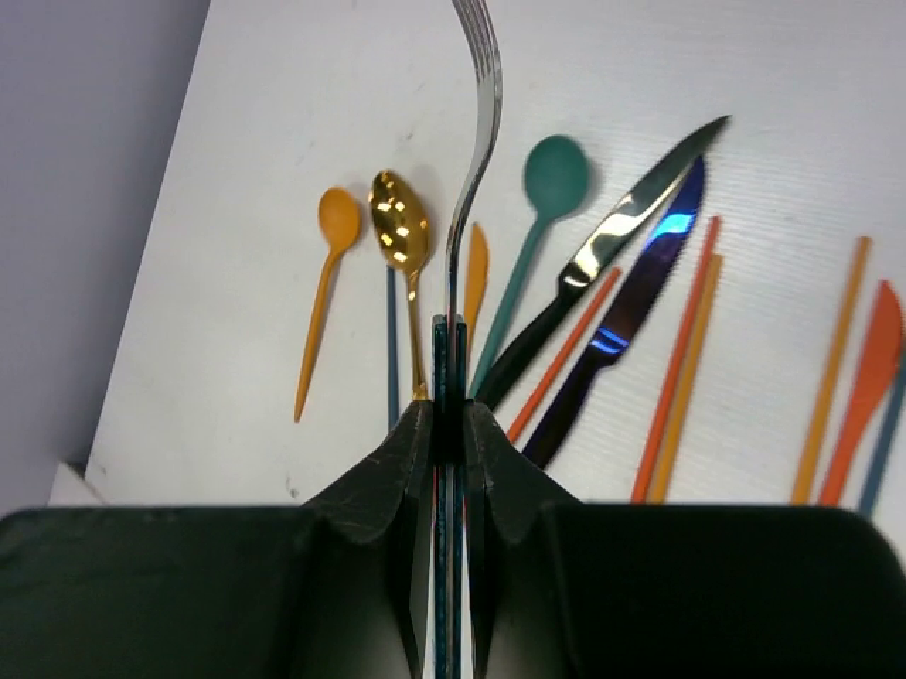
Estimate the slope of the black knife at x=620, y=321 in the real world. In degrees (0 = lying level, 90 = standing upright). 0°
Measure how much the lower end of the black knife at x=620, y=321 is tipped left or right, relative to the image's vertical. Left by 32°
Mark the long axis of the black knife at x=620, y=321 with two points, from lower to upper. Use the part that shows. x=532, y=462 and x=715, y=165
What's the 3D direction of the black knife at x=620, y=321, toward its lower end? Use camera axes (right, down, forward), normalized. (-0.47, 0.86, 0.21)
